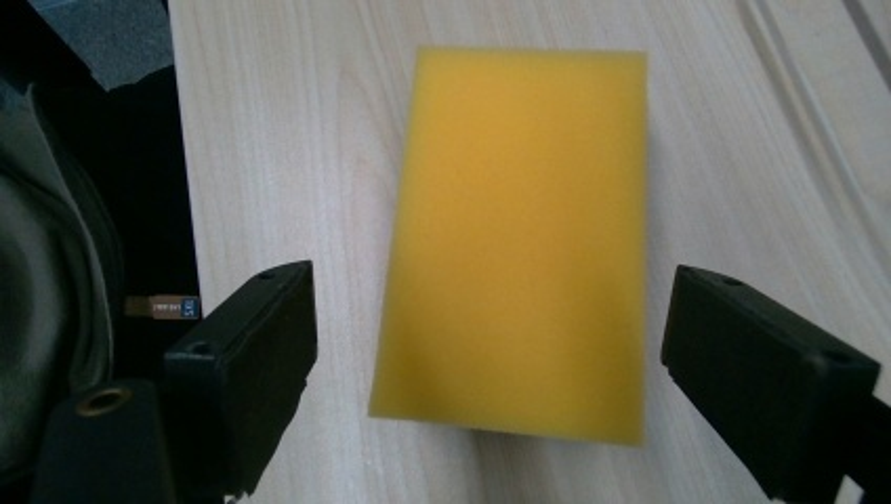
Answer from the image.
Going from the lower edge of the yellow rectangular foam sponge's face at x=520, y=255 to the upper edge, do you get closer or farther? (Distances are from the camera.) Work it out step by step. Normal (right, down, forward): x=-0.09, y=-0.21, z=-0.97
Result: farther
